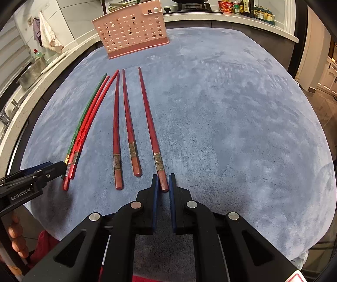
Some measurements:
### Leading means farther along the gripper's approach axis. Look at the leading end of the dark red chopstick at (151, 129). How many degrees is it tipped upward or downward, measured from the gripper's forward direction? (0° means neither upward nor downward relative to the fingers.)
43 degrees up

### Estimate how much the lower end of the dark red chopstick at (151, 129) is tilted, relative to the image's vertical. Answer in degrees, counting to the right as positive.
12

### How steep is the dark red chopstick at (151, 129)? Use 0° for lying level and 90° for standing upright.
1 degree

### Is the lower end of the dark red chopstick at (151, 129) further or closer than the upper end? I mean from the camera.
closer

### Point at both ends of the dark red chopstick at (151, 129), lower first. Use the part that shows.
(165, 192) and (139, 67)

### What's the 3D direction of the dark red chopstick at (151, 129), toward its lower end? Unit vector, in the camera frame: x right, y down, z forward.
[0.23, 0.81, -0.54]

